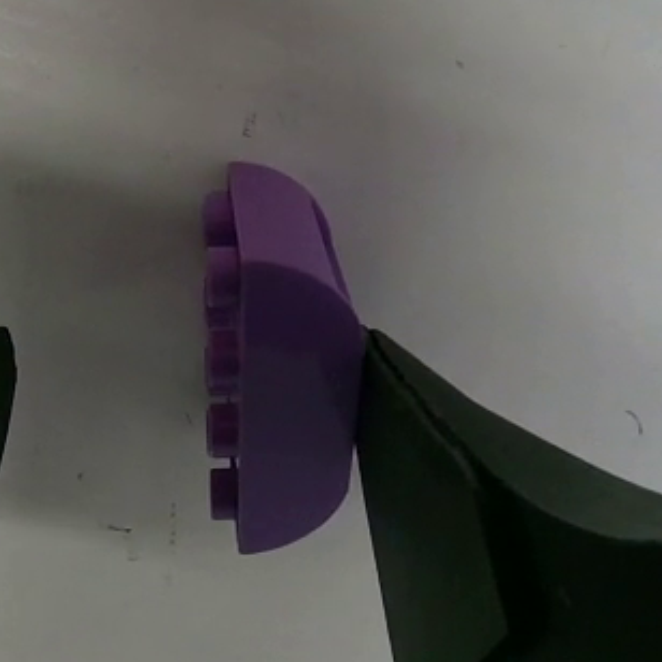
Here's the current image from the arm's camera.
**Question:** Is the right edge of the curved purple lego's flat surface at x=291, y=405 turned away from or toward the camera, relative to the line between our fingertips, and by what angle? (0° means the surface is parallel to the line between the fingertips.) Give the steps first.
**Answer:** Normal (right, down, forward): (0.18, 0.60, -0.78)
Line between the fingertips: (0.99, 0.00, 0.13)
Result: 4° away

